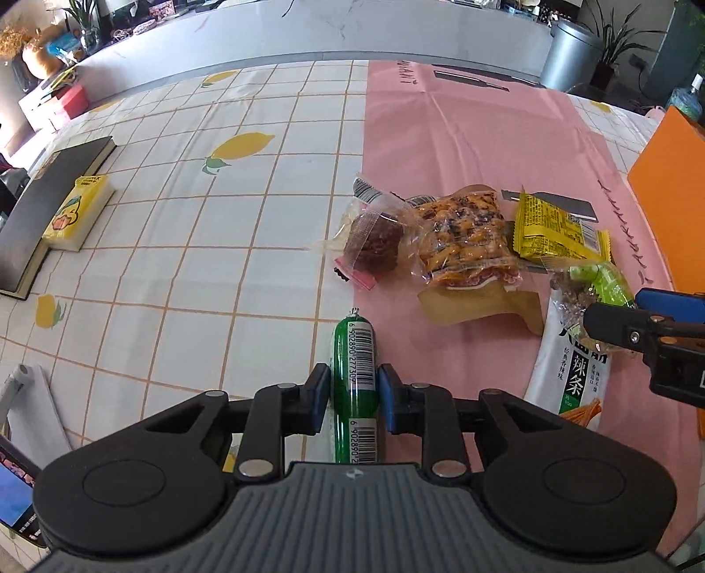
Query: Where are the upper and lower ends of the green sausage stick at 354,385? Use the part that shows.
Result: 352,307 and 356,463
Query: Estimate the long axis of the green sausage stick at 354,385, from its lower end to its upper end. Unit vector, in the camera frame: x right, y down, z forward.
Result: x=-0.03, y=-0.88, z=0.47
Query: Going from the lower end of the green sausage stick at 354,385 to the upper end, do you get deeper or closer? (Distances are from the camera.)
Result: deeper
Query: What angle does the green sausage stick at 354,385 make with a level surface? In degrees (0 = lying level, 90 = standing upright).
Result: 1°
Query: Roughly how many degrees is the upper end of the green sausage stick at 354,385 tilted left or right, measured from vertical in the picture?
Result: left by 2°
